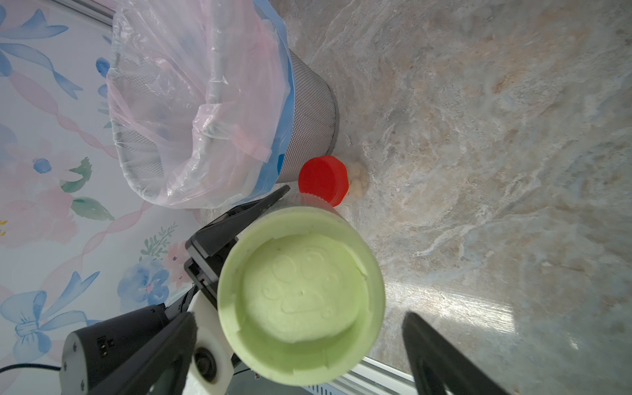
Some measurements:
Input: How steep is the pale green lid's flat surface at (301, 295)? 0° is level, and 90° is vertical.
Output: 33°
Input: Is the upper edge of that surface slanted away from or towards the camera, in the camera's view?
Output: towards the camera
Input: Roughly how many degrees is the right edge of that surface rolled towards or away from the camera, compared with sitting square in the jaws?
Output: 2° towards the camera
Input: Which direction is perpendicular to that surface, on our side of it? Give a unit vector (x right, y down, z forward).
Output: (0.03, 0.11, -0.99)
